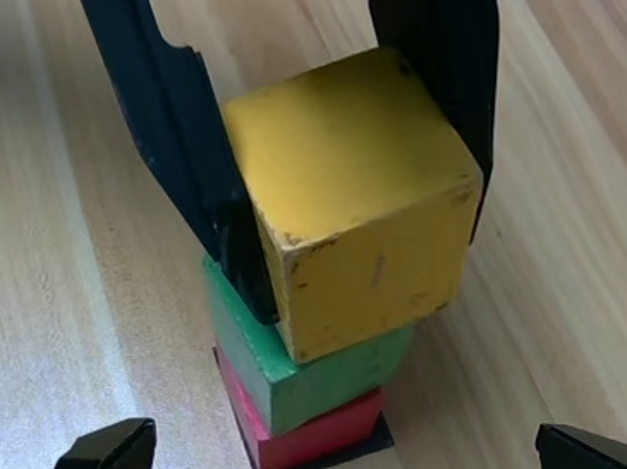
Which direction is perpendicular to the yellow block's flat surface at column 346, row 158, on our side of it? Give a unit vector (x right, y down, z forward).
x=0.00, y=-0.60, z=-0.80
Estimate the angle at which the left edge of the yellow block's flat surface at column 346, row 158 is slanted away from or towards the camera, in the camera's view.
3° towards
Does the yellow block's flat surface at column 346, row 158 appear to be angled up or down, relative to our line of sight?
Up
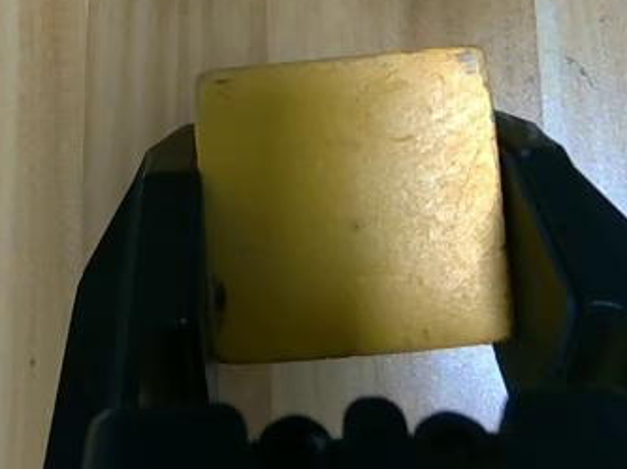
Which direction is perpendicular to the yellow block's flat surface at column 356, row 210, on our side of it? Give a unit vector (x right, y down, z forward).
x=0.03, y=0.06, z=-1.00
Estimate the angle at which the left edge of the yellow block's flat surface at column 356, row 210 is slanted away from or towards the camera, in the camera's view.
5° towards
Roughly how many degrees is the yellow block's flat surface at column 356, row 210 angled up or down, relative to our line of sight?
1° down
